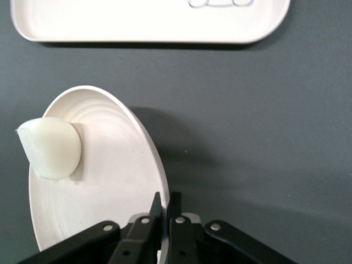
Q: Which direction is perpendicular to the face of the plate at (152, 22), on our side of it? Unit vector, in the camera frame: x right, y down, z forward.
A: [-0.27, 0.04, -0.96]
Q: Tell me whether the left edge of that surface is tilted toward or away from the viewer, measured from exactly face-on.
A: Away
